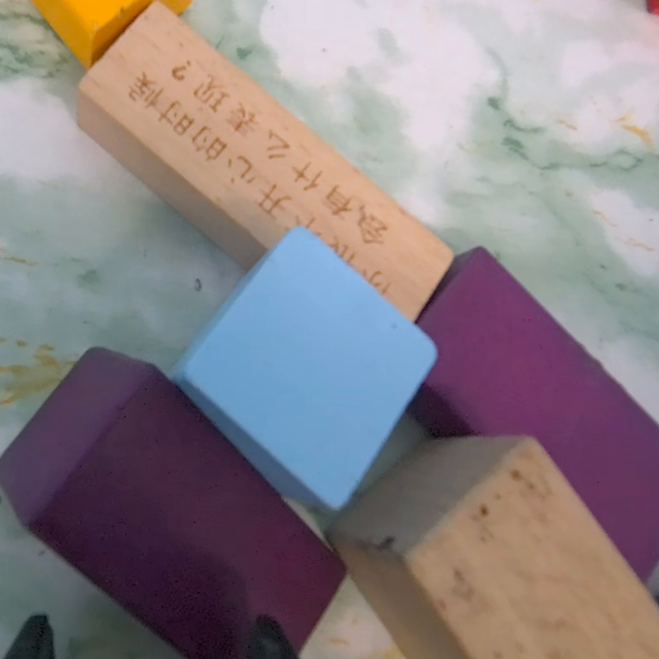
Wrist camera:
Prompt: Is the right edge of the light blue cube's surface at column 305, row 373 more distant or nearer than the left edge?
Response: more distant

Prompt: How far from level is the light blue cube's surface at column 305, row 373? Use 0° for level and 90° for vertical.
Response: 2 degrees

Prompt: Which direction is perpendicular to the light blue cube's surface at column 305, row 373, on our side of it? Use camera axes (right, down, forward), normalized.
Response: (0.40, -0.18, -0.90)

